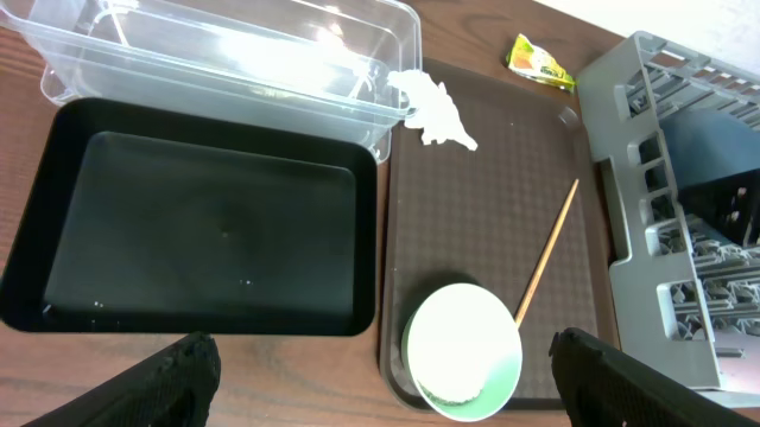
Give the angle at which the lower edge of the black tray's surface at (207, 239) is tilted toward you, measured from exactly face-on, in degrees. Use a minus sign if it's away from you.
14
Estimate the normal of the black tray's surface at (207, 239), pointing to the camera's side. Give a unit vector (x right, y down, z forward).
[0.33, -0.30, -0.90]
